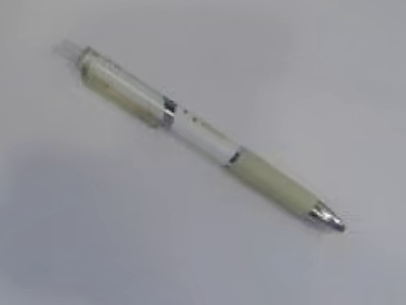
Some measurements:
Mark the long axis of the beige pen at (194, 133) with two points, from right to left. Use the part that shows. (345, 229) and (59, 47)
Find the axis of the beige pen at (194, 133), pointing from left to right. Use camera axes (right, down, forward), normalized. (0.82, 0.58, -0.01)
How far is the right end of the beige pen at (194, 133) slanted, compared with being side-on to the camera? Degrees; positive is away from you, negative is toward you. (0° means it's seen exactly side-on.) -2
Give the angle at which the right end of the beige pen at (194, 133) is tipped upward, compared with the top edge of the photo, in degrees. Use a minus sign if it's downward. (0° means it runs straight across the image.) -33
